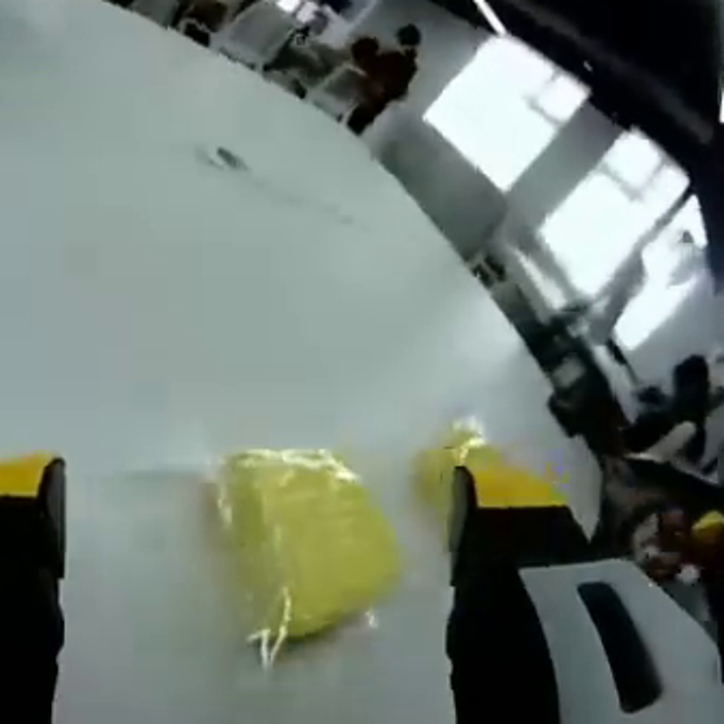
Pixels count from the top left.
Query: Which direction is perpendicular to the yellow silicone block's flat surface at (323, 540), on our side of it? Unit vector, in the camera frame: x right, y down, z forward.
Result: (0.70, -0.54, -0.47)
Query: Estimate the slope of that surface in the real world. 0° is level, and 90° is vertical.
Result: 3 degrees.
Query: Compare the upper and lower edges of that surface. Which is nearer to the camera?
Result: The lower edge.
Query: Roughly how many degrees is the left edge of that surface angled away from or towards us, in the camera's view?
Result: Towards us by 45 degrees.
